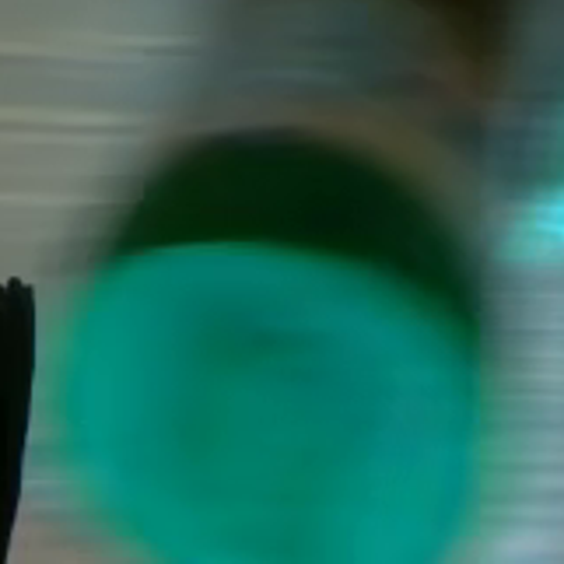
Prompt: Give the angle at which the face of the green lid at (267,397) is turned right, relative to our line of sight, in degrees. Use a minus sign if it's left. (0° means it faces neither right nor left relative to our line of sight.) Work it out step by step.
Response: Normal (right, down, forward): [-0.21, 0.44, -0.87]
Result: -15

